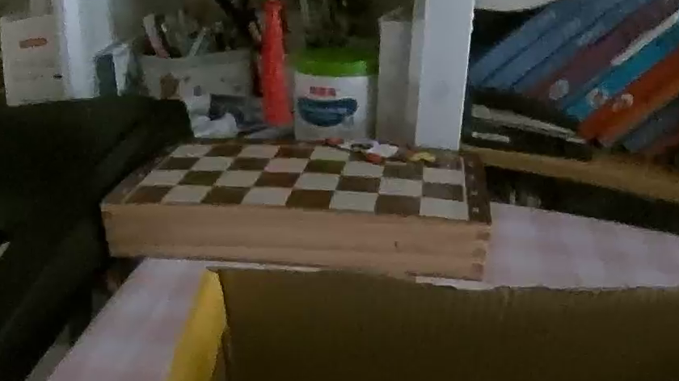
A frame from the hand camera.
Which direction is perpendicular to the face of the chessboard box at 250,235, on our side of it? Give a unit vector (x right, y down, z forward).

[-0.17, 0.31, -0.94]

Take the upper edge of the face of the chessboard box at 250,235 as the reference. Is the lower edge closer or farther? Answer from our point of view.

farther

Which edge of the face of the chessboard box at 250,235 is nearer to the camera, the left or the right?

the right edge

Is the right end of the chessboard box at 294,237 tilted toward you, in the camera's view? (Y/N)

Y

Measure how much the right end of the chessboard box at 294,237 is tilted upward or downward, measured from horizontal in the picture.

5 degrees downward

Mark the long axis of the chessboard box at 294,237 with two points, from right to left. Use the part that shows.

488,258 and 101,225

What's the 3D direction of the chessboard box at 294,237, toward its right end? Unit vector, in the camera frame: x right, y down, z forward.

[0.99, 0.10, -0.13]

